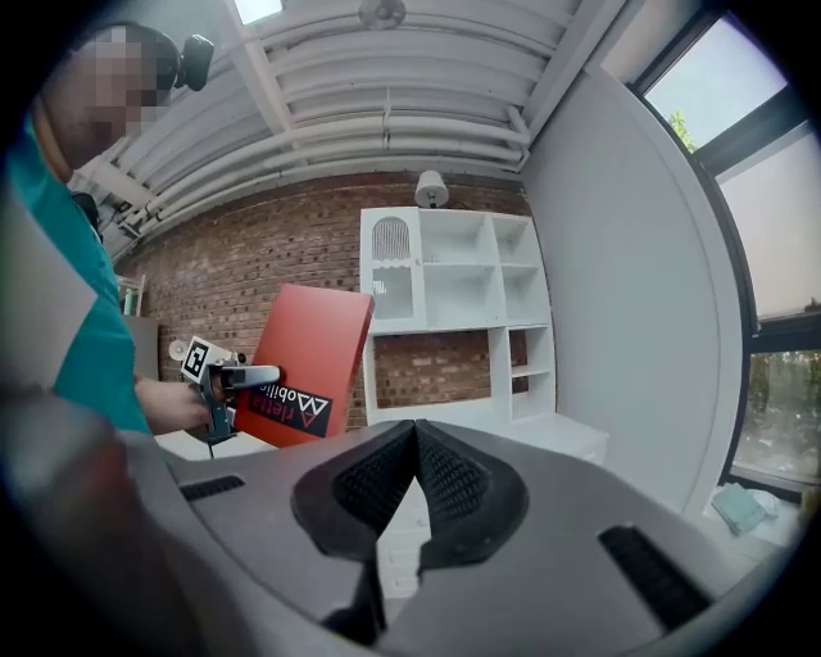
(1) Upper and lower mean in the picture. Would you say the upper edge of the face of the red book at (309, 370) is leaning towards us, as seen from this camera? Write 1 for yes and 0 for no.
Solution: 0
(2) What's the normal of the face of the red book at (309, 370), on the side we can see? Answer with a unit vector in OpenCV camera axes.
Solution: [0.01, -0.36, -0.93]
